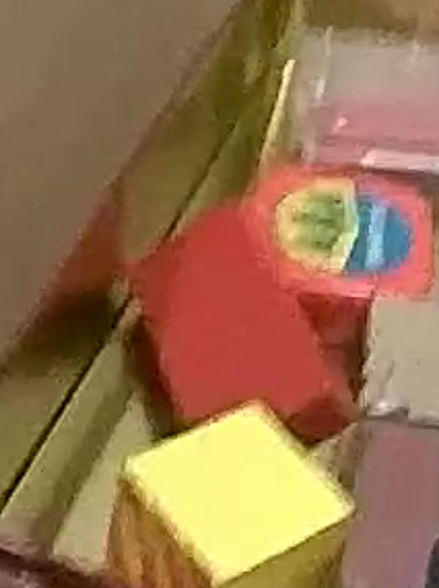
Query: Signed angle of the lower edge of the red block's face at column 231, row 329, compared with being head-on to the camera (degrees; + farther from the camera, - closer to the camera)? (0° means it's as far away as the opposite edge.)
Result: -37
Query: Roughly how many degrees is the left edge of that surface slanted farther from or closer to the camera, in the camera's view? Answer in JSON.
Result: {"direction": "farther", "degrees": 15}
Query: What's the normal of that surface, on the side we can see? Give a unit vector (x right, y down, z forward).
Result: (-0.22, -0.61, -0.76)
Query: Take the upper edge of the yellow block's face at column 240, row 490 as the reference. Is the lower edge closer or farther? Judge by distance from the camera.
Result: closer
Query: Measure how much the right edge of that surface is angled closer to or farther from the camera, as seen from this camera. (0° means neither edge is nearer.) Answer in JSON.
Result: {"direction": "farther", "degrees": 8}
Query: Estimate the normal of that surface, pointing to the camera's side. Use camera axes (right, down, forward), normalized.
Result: (0.10, -0.70, -0.71)
